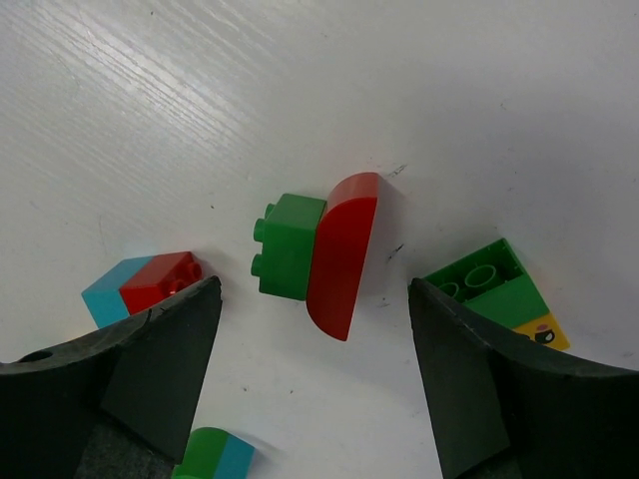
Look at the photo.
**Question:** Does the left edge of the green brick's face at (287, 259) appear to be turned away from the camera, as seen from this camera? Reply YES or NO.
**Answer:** YES

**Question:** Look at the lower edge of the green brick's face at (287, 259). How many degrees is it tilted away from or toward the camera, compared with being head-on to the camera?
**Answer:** 28 degrees away

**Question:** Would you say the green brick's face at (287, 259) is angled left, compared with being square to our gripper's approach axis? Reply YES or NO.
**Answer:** YES

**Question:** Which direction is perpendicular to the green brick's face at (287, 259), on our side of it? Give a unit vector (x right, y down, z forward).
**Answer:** x=-0.18, y=0.41, z=-0.89

